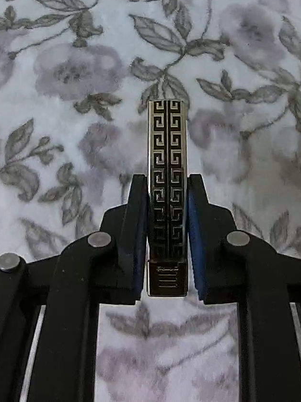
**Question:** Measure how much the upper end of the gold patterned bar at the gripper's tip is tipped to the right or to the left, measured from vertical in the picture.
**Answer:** left by 1°

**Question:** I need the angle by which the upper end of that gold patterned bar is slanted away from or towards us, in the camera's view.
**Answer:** away by 3°

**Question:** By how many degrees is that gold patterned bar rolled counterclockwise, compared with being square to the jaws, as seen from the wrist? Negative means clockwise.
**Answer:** 1

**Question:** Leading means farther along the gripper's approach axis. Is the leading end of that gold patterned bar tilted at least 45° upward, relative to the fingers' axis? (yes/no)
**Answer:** yes

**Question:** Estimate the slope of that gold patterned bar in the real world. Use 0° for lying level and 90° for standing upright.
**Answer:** 2°

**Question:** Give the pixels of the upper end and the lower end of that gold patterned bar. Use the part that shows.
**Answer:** 164,99 and 168,296

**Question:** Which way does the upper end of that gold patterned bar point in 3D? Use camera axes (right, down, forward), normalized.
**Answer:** x=-0.01, y=-1.00, z=0.04

